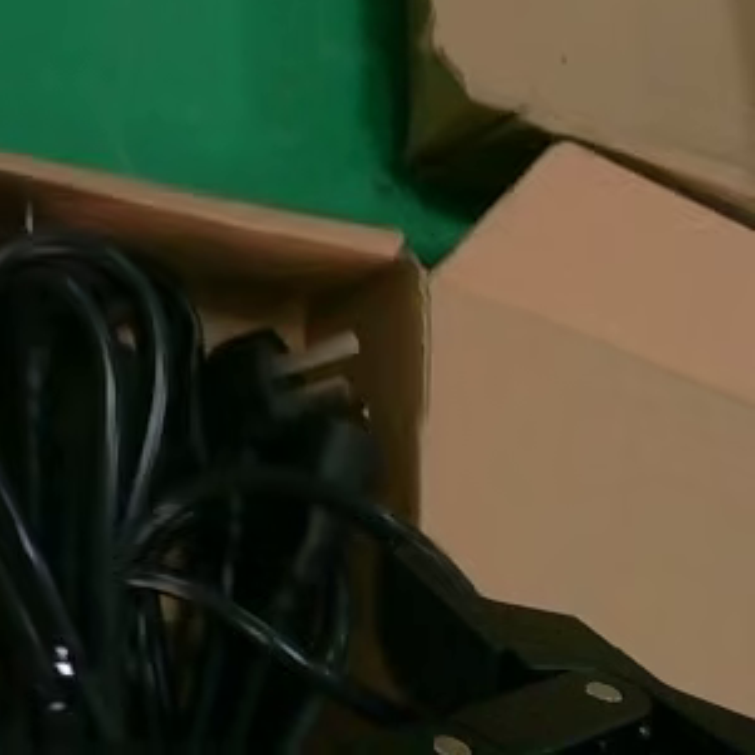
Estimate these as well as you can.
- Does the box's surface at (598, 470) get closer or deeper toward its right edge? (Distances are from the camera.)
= deeper
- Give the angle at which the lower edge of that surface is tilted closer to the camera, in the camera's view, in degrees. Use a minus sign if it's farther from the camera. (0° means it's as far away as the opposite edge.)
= 5
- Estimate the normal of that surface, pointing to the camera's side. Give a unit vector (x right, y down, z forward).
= (0.71, -0.09, -0.69)
